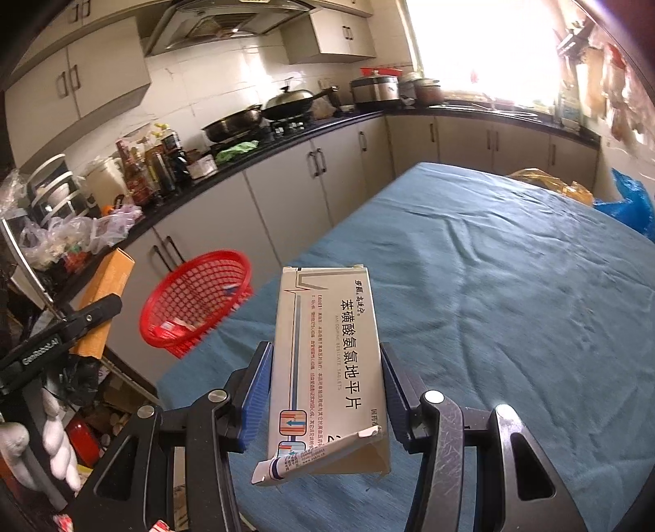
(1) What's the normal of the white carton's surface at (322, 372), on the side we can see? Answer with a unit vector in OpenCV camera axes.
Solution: [-0.07, -0.68, -0.73]
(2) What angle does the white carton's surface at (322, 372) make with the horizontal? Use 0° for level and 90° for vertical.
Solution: 11°
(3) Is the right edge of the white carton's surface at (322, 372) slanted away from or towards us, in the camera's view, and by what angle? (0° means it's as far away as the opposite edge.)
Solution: 5° towards us
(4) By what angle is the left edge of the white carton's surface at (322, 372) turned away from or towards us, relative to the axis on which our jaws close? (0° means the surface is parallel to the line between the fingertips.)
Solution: 5° away from us
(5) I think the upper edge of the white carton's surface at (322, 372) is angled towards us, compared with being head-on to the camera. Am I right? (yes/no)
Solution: No
